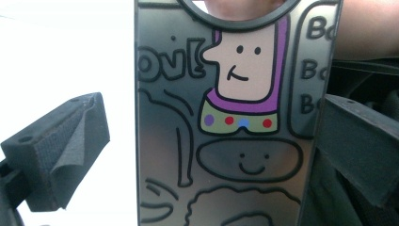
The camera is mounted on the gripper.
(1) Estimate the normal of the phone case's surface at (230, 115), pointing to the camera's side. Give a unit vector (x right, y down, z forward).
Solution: (0.02, 0.21, -0.98)
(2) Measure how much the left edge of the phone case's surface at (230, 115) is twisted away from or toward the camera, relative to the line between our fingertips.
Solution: 1° toward.
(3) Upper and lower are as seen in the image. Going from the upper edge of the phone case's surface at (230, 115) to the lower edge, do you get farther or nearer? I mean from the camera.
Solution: Farther.
